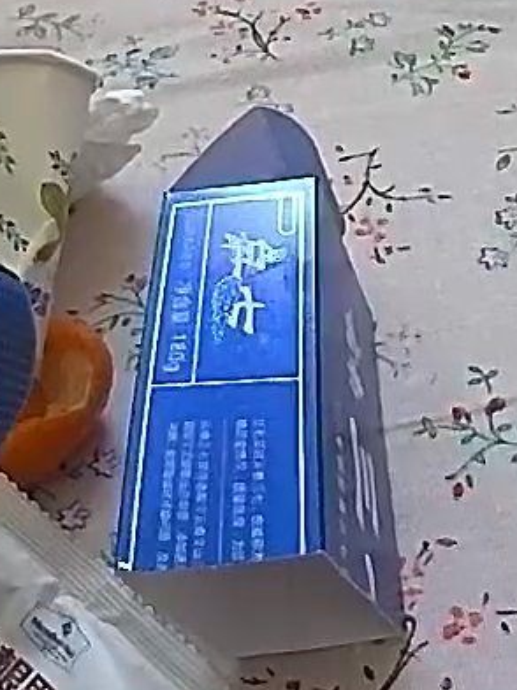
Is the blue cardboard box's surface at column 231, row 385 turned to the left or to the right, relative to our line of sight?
Left
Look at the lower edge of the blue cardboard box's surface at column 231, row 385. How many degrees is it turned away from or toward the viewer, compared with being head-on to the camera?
38° toward
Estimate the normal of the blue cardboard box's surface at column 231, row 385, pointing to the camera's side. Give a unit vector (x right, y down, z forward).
x=-0.17, y=-0.63, z=-0.76
